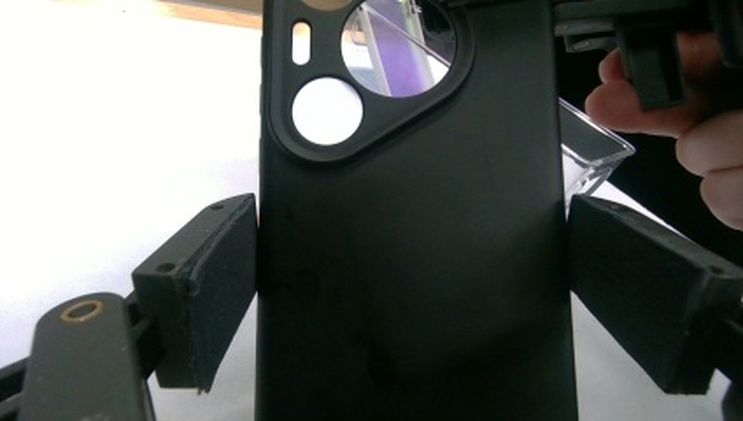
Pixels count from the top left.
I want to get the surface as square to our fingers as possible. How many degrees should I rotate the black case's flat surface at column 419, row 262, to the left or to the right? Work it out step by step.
Normal (right, down, forward): [-0.05, -0.21, -0.98]
Fingers: [0.00, -0.30, 0.95]
Result: turn it 3° to the right
